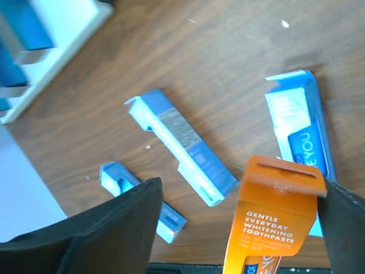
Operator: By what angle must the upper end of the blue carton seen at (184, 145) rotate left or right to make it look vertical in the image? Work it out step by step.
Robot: Ends: upper (140, 91); lower (226, 196)
Result: turn it 39° right
